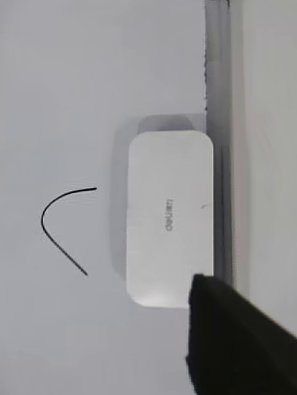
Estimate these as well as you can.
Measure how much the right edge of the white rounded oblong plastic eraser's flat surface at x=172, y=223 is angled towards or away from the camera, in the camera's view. 4° towards
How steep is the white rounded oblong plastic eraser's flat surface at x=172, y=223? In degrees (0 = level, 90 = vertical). 2°
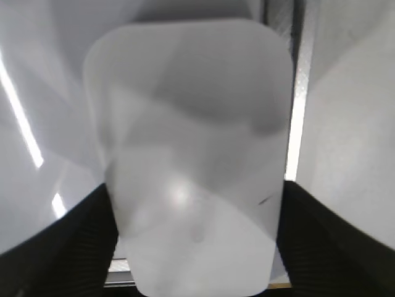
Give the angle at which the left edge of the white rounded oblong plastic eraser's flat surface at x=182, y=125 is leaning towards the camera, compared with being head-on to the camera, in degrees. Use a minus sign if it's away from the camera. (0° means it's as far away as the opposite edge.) -4
